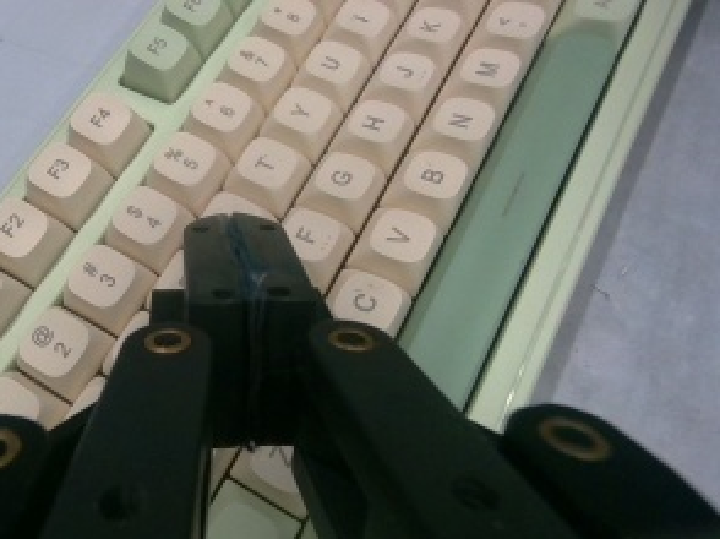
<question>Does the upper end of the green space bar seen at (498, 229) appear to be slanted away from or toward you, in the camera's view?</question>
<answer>Away.</answer>
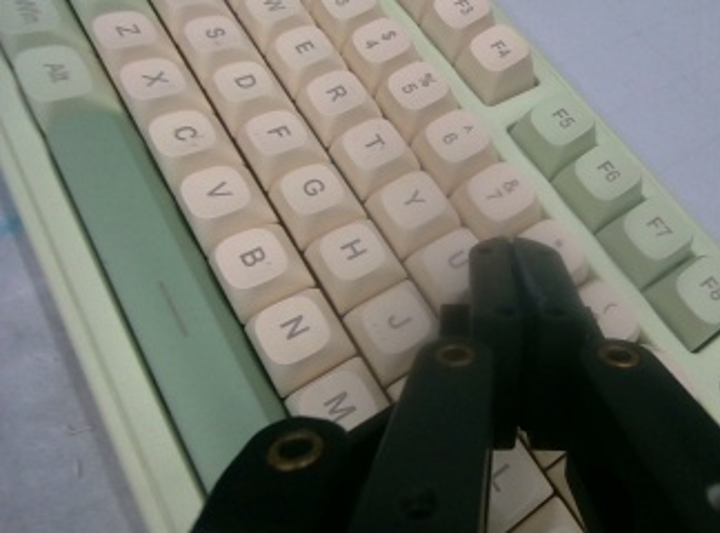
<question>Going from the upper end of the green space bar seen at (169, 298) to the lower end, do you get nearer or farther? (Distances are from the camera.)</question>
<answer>Nearer.</answer>
